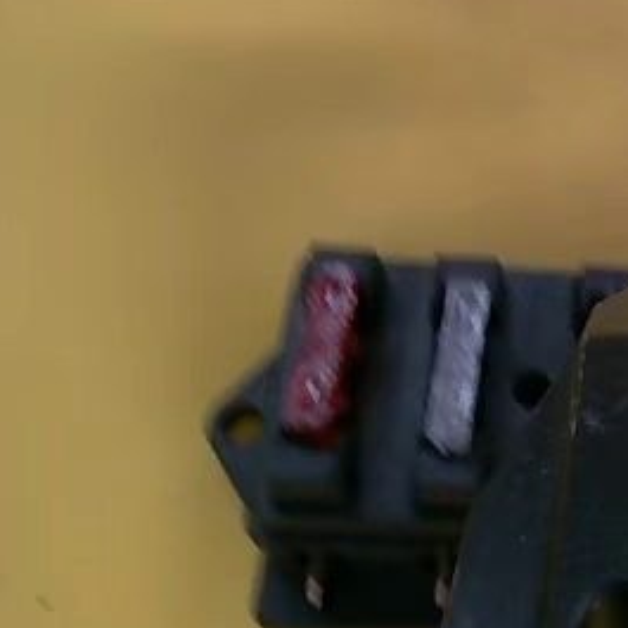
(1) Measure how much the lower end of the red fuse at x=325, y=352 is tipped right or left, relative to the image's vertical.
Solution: Left by 10°
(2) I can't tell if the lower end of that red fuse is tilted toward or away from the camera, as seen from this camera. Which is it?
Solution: Toward
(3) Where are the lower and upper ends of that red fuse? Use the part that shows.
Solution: x=309, y=446 and x=342, y=262
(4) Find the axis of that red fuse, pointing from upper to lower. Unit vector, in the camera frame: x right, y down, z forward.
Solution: x=-0.15, y=0.88, z=-0.46
